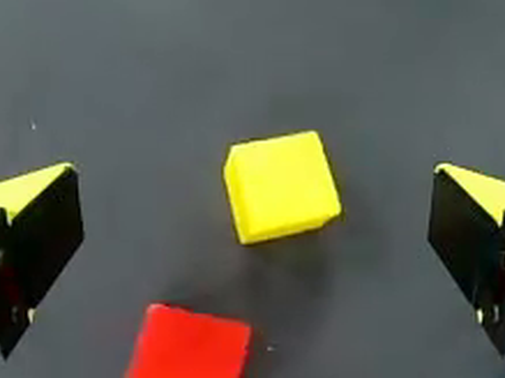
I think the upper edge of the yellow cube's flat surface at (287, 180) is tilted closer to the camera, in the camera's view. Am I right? no
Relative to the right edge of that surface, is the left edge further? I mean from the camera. no
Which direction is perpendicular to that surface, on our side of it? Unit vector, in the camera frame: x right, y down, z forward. (0.11, -0.24, -0.97)
